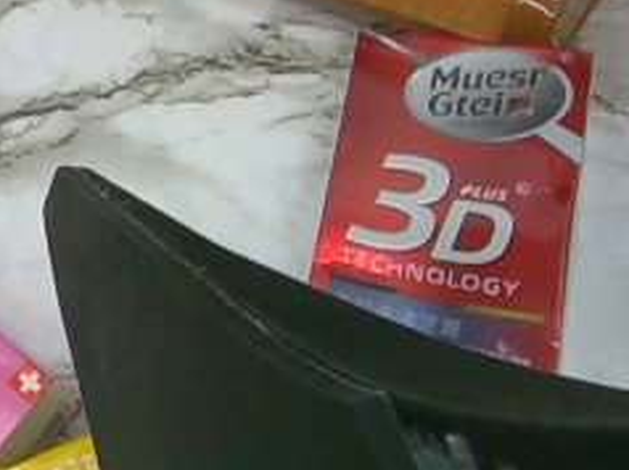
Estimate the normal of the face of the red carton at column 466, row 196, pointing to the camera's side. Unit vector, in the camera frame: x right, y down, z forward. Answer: x=-0.05, y=-0.32, z=-0.95
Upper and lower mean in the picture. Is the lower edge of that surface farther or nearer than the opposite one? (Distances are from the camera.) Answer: Nearer
